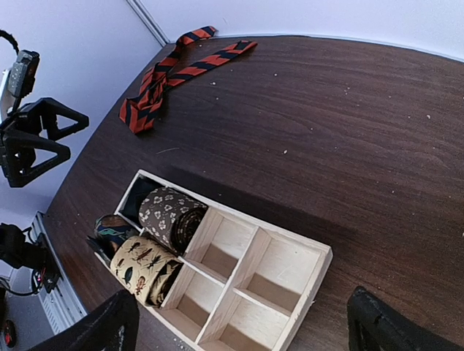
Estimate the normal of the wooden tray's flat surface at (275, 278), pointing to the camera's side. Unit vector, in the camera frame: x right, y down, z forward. [-0.42, -0.44, -0.79]
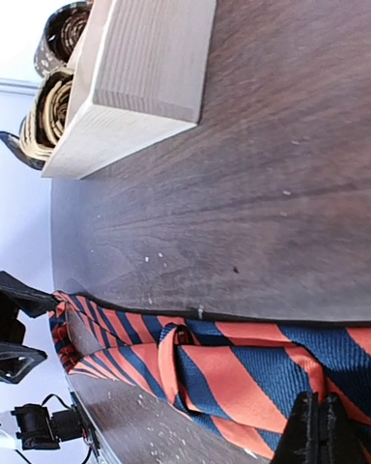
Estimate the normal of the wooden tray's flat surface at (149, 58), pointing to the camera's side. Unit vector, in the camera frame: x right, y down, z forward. [0.47, 0.06, -0.88]
